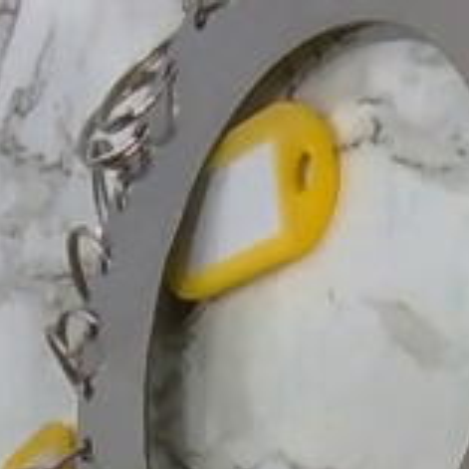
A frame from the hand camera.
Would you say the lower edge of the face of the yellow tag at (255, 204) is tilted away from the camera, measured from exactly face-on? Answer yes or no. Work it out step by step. Normal (right, down, forward): [-0.85, -0.18, -0.50]
Result: No.
